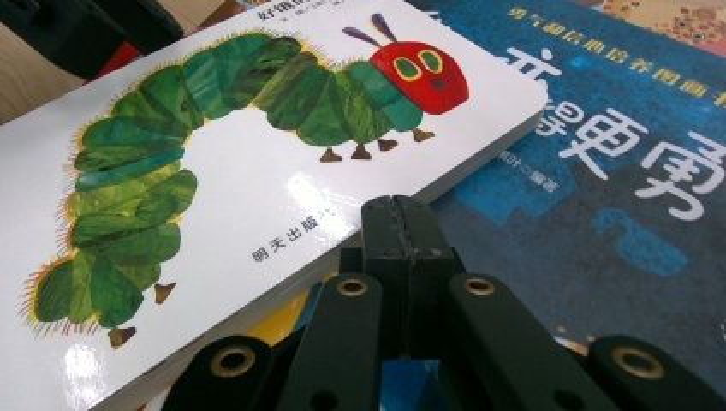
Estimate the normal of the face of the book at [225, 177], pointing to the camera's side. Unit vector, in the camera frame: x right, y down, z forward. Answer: x=-0.10, y=-0.51, z=-0.85
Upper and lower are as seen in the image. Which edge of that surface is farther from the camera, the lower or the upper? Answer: upper
